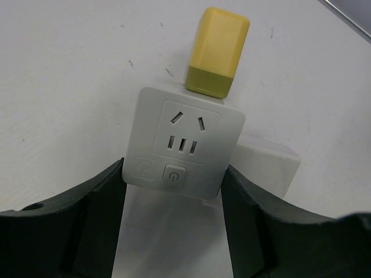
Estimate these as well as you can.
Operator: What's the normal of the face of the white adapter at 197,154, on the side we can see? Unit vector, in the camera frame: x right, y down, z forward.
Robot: x=0.07, y=0.27, z=-0.96
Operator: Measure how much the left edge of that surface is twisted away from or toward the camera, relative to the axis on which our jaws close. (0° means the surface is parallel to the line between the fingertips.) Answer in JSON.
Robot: {"direction": "toward", "degrees": 4}
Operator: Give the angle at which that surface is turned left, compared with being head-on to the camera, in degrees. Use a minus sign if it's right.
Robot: -7
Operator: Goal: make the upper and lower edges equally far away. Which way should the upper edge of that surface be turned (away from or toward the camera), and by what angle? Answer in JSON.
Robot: {"turn": "away", "degrees": 19}
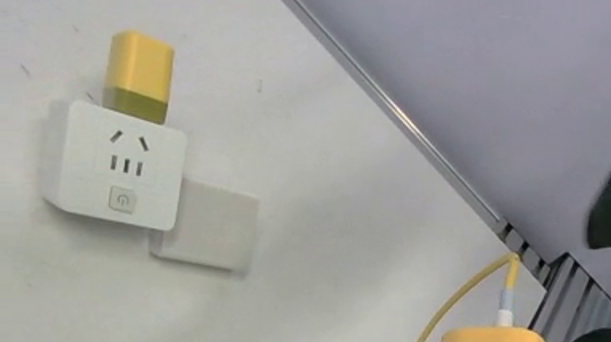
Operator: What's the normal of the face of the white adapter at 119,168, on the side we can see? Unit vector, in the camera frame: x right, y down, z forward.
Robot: x=0.43, y=0.03, z=-0.90
